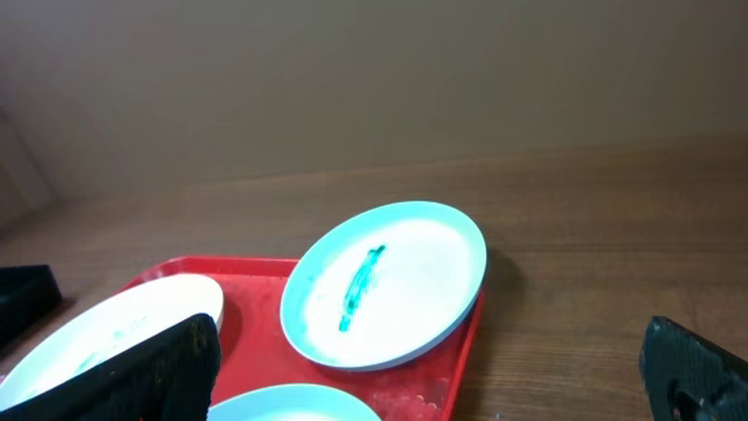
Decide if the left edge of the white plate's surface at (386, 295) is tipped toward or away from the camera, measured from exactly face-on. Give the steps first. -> Normal (right, down, forward): [-0.32, -0.77, -0.56]
Result: away
